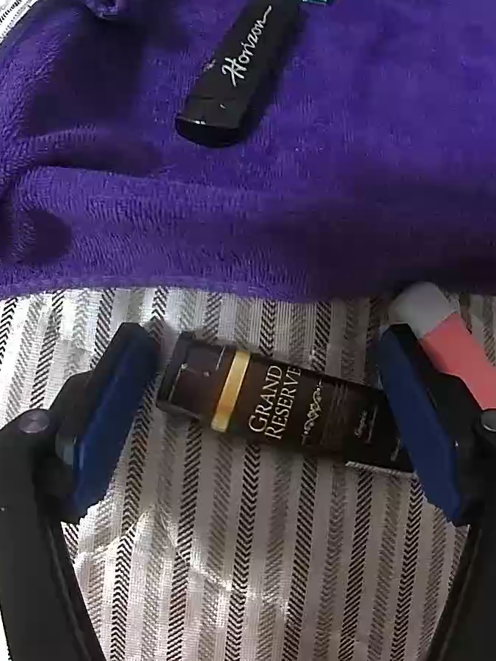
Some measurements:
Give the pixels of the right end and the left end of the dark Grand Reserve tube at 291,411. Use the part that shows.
420,445 and 164,366
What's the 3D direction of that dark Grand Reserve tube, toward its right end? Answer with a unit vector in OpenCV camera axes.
(0.94, 0.33, -0.04)
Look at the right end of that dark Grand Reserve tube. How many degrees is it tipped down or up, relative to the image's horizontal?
down by 17°
